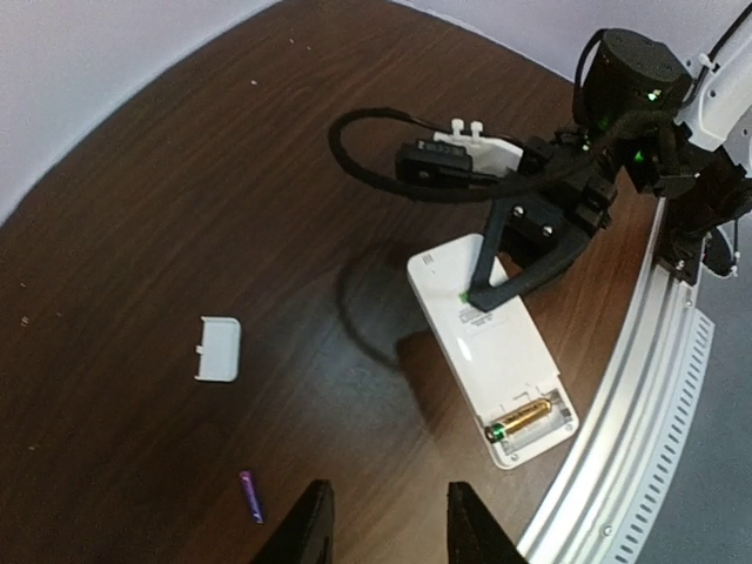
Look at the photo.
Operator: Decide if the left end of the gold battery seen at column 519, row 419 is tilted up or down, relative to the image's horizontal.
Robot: Down
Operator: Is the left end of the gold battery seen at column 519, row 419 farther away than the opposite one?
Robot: Nope
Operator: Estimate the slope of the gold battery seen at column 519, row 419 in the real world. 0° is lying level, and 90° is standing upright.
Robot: 3 degrees
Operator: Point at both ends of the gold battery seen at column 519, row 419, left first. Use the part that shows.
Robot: column 486, row 435 and column 551, row 402
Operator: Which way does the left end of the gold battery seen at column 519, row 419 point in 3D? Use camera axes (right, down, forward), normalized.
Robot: [-0.93, 0.33, -0.15]
